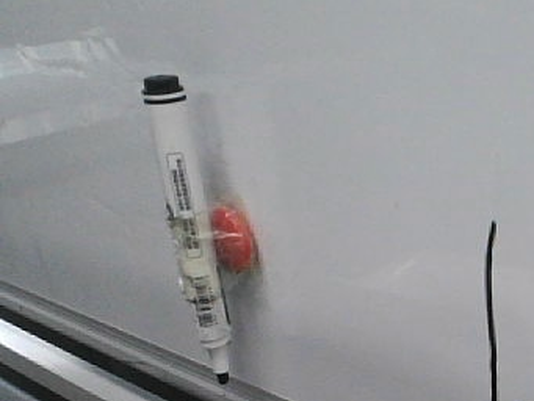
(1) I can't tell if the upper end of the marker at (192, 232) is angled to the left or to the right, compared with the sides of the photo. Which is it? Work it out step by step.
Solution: Ends: upper (159, 75); lower (223, 383)
Result: to the left
